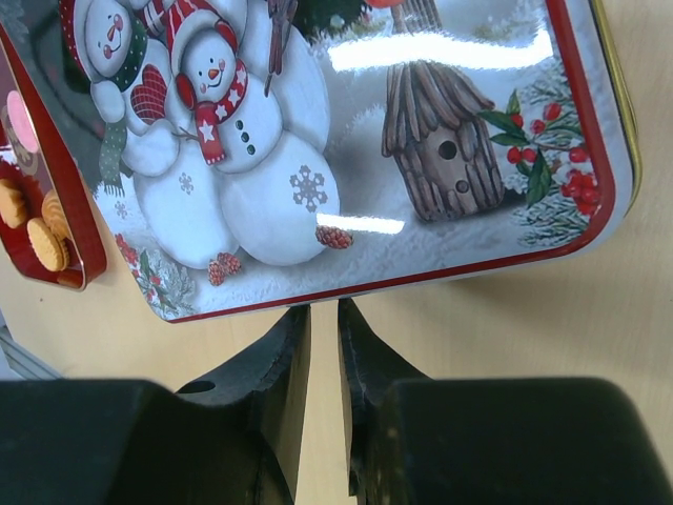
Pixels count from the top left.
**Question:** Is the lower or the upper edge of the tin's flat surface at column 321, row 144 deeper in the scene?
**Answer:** lower

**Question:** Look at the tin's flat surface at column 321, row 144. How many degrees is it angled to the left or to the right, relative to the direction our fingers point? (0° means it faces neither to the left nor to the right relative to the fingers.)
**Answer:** 33 degrees left

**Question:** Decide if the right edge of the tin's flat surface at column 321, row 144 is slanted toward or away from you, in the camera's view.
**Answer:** toward

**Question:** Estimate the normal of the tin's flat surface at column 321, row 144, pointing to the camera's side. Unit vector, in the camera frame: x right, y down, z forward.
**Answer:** [-0.51, 0.38, -0.77]

